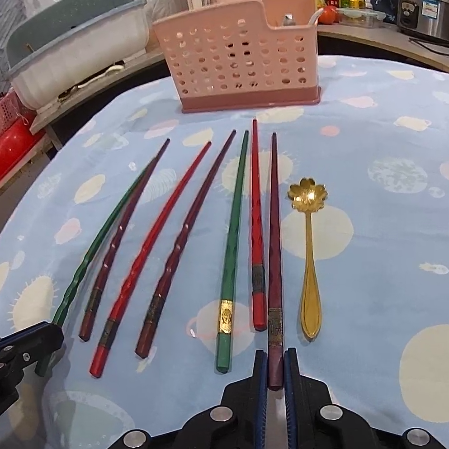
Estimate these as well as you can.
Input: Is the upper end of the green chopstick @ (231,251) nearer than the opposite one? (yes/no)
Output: no
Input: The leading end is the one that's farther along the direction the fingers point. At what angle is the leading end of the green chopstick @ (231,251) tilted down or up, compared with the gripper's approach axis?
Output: up by 45 degrees
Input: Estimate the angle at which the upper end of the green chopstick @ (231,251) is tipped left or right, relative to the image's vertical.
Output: right by 6 degrees
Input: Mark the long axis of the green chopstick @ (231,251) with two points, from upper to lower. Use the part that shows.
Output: (246,130) and (222,372)
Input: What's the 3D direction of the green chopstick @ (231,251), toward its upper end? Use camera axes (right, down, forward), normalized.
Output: x=0.10, y=-0.73, z=0.68
